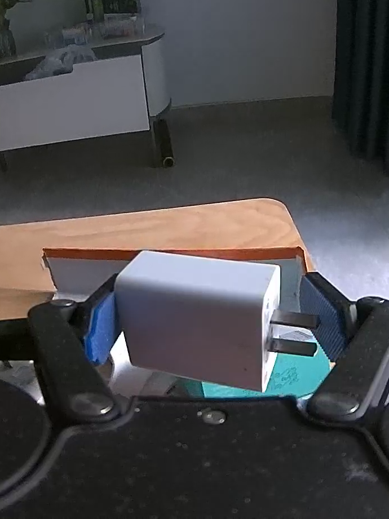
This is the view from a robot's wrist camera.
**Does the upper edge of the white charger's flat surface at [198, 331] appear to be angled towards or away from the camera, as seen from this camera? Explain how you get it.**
Normal (right, down, forward): x=-0.32, y=0.49, z=-0.81
Result: towards

